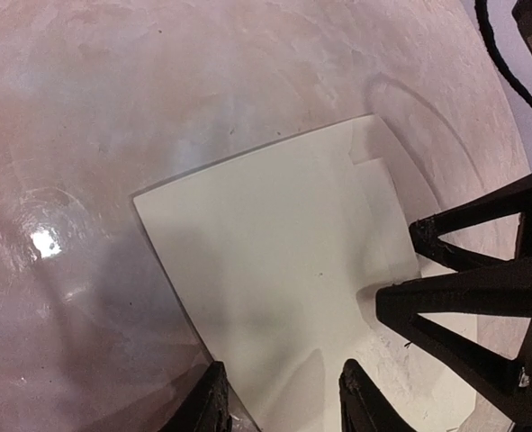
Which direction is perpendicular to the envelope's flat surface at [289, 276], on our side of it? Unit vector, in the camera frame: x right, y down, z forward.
[0.49, -0.16, -0.86]
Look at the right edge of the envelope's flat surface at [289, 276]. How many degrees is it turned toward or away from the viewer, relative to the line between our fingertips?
32° away
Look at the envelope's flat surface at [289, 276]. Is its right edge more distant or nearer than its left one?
more distant
